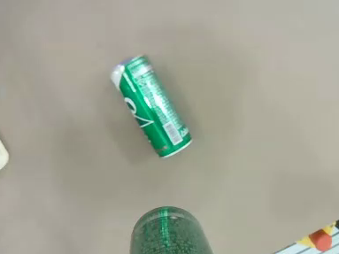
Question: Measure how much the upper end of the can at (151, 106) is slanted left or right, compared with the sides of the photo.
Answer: Left by 29 deg

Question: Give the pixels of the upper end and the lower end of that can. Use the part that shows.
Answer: (125, 60) and (176, 153)

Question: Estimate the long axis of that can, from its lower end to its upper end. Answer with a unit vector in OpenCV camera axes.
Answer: x=-0.46, y=-0.88, z=-0.12

